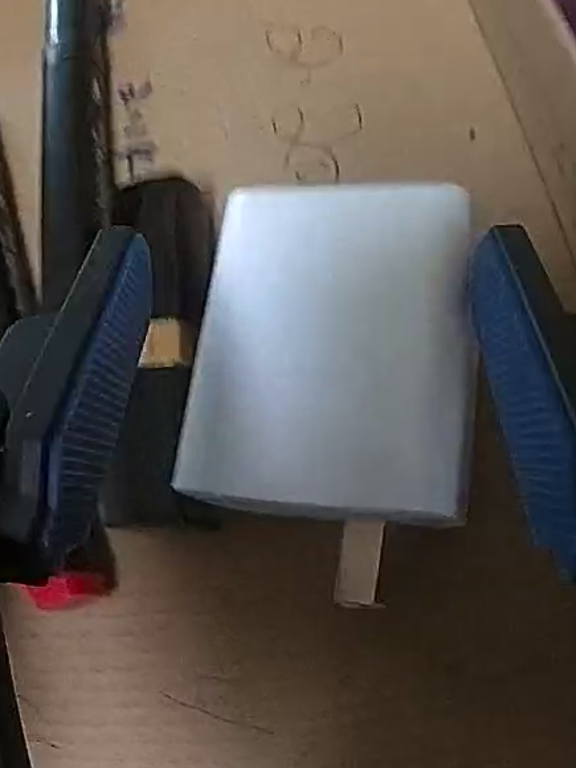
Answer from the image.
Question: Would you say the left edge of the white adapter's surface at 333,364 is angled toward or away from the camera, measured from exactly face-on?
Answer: Away from the camera

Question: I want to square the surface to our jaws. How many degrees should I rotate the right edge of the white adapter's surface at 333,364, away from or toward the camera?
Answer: Turn it 15° away from the camera

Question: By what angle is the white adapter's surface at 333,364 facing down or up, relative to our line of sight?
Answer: 13° up

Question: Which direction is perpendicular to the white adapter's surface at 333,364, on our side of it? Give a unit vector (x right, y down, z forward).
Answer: [-0.27, -0.21, -0.94]

